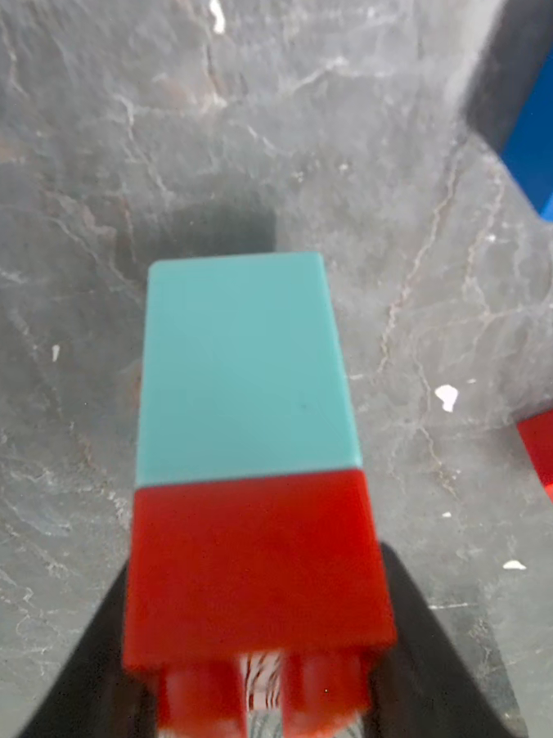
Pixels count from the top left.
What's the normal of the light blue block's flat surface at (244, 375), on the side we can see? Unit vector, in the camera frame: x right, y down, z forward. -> x=0.01, y=-0.52, z=-0.86
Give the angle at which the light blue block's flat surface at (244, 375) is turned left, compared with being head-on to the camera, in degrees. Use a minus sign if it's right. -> 3
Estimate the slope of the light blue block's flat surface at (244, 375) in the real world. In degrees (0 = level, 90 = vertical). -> 82 deg
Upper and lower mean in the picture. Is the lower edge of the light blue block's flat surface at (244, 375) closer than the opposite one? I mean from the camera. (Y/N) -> Y
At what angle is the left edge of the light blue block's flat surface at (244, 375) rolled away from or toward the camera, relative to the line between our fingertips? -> away from the camera by 1 deg
